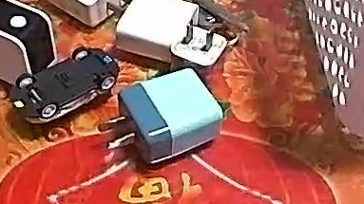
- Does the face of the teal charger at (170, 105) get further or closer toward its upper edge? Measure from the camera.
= Further
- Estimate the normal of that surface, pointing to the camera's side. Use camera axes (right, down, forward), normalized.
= (0.08, -0.63, -0.78)
